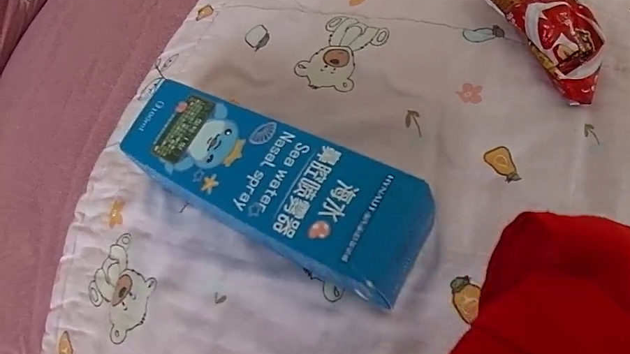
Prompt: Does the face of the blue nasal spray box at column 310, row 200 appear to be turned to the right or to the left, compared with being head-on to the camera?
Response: to the left

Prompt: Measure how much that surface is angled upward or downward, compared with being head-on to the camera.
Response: 26 deg upward

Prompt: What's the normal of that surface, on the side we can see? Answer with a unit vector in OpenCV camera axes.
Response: [-0.29, -0.47, -0.83]

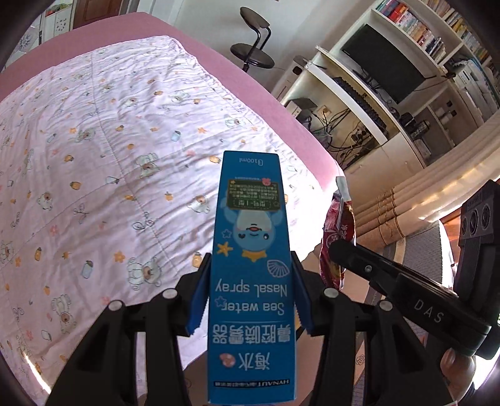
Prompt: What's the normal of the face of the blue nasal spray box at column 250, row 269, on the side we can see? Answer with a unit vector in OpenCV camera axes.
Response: [0.08, -0.56, -0.83]

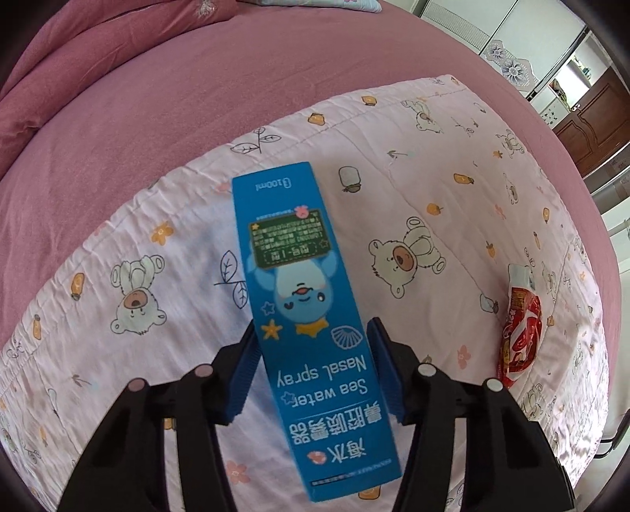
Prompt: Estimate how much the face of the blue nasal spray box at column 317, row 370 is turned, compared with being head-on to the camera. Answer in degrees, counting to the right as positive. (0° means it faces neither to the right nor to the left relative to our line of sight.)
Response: 4

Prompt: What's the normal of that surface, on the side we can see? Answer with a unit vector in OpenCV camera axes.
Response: [0.06, -0.43, -0.90]

